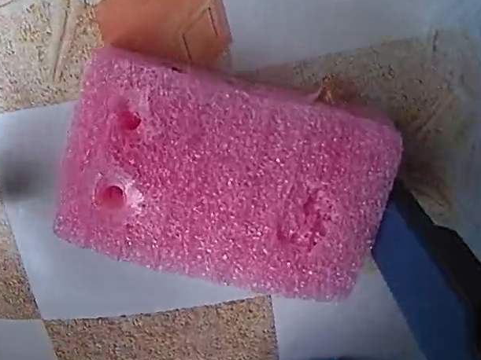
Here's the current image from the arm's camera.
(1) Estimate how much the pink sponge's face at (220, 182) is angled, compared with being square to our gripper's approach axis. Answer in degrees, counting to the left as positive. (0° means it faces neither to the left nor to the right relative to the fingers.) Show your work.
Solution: Normal (right, down, forward): (0.05, 0.29, -0.96)
Fingers: (-0.15, -0.52, 0.84)
Result: 6
